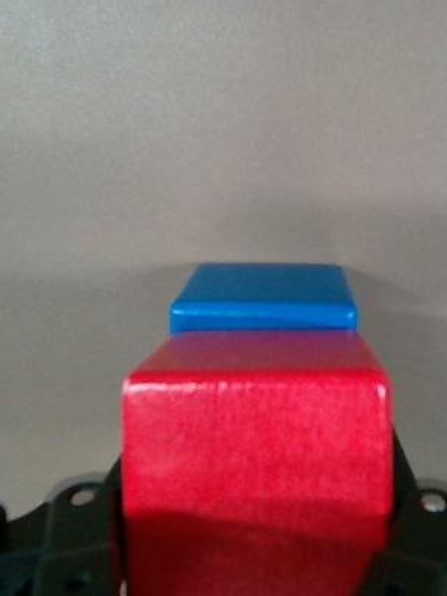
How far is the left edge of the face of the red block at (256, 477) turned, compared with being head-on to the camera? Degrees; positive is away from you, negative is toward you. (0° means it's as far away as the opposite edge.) 2
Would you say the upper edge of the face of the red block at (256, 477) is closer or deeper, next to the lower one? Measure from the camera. closer
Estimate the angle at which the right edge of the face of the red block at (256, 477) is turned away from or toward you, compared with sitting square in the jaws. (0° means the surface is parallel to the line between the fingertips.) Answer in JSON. {"direction": "away", "degrees": 3}
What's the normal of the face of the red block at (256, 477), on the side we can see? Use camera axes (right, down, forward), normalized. [-0.09, 0.11, -0.99]
